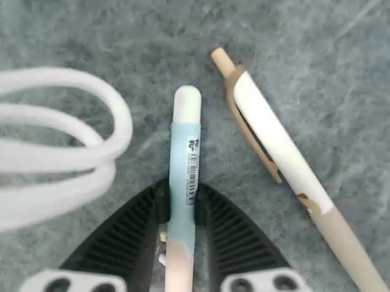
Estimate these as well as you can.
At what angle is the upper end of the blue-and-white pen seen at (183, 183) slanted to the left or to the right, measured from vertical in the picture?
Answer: Right by 3°.
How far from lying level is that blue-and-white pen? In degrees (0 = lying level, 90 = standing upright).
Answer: 5°.
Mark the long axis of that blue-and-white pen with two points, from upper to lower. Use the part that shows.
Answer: (187, 85) and (177, 291)
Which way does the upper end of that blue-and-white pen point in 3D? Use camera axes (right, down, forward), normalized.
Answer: (0.05, -1.00, -0.03)
